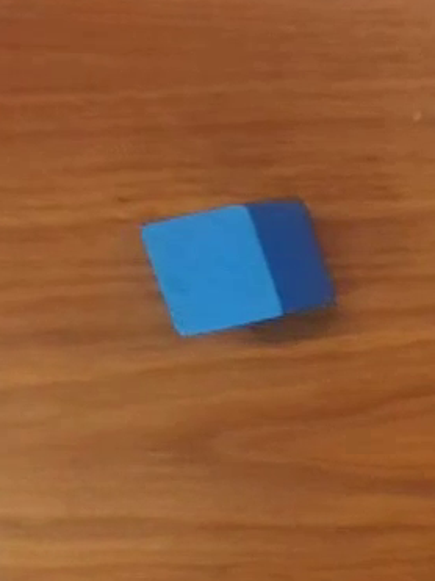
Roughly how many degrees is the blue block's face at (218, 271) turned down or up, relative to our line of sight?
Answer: 8° down
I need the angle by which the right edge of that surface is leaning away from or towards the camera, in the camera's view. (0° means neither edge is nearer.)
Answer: 27° towards
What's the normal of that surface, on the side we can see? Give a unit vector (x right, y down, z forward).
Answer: [-0.45, 0.14, -0.88]
